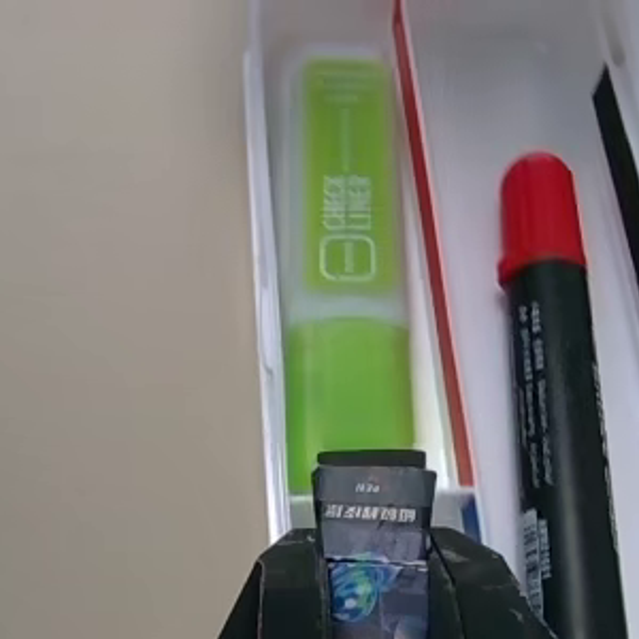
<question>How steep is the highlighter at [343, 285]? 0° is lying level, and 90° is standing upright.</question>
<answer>1 degree</answer>
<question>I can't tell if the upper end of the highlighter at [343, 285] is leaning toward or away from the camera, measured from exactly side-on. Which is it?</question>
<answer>away</answer>
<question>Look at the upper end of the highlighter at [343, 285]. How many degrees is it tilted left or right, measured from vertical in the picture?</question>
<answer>2 degrees left</answer>
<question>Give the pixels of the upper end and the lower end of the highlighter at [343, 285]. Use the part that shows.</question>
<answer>[336, 53] and [349, 492]</answer>
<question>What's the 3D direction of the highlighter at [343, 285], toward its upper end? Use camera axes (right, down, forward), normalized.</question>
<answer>[-0.02, -0.85, 0.53]</answer>
